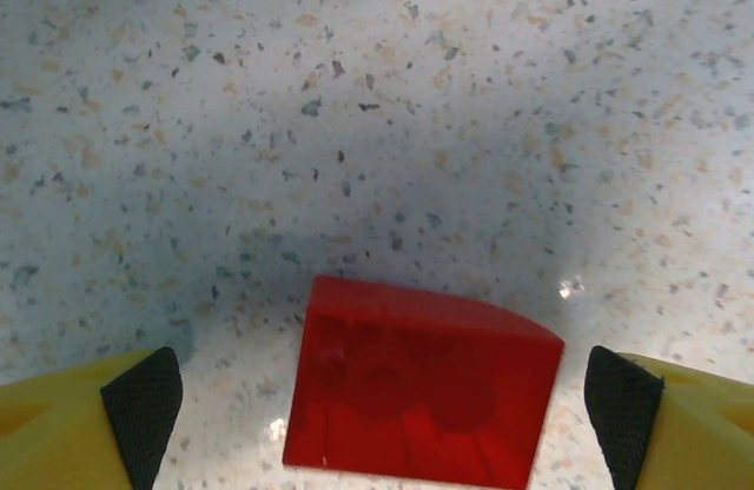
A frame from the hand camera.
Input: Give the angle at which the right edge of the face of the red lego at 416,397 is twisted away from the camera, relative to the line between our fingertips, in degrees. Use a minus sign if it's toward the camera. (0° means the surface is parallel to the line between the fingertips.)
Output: 7
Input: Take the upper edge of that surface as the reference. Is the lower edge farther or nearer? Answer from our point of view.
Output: farther
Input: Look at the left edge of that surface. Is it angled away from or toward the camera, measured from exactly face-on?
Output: toward
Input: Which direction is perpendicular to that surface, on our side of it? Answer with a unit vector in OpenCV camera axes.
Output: [0.10, 0.25, -0.96]
